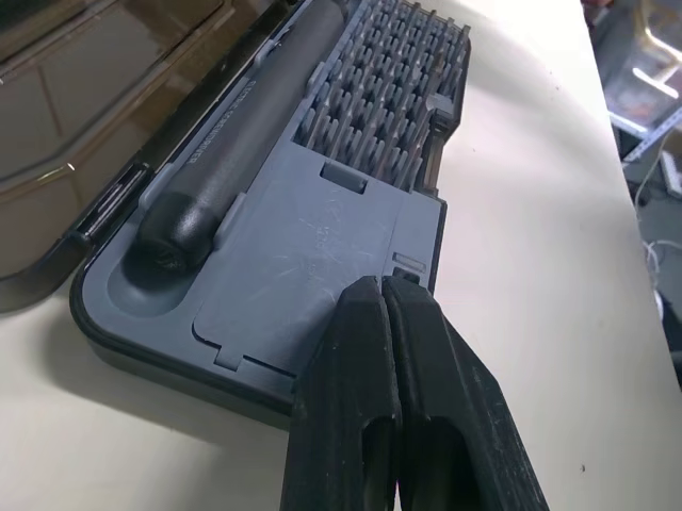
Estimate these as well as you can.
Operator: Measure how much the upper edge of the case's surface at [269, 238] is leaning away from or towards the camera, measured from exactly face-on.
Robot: 36° away
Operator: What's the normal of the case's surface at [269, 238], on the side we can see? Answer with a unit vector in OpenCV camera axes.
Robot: [0.22, -0.56, -0.80]
